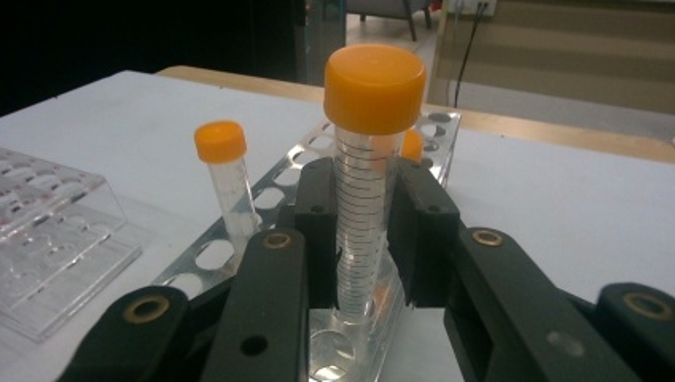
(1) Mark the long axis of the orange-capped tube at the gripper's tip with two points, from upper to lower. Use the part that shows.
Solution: (374, 44) and (353, 322)
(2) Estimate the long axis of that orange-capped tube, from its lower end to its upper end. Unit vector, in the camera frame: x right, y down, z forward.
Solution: x=0.00, y=-0.70, z=-0.71
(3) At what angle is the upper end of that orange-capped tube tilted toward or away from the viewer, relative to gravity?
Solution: toward by 7 degrees
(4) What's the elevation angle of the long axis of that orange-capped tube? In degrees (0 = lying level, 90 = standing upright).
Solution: 83 degrees
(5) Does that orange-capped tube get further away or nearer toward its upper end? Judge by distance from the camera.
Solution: nearer
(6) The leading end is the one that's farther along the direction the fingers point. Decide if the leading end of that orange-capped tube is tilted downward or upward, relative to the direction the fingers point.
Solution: down
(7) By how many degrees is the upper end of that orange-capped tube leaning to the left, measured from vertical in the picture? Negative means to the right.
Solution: -4
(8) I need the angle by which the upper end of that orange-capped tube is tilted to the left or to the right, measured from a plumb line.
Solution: right by 1 degree
